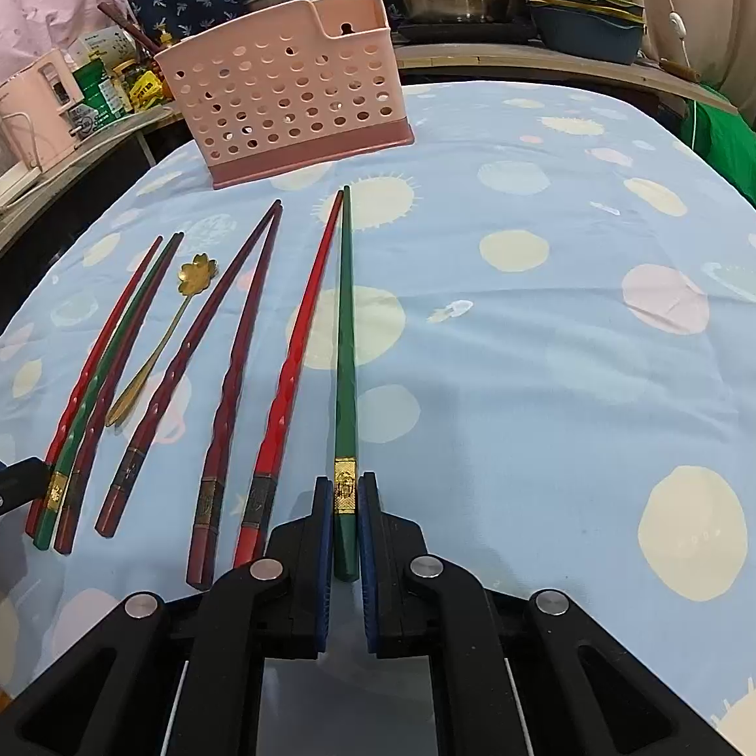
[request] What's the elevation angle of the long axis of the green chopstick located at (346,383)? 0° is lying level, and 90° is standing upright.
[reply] 1°.
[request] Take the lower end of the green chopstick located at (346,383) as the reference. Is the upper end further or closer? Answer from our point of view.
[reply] Further.
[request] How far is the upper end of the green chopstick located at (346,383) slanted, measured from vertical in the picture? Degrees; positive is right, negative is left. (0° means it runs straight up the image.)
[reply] 0
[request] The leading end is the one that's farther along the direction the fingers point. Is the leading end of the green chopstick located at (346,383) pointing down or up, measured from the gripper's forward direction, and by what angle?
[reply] 37° up.
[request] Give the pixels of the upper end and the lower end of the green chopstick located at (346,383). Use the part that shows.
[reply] (346,186) and (345,581)
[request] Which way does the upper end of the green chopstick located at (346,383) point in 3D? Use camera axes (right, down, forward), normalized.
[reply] x=-0.05, y=-0.77, z=0.63
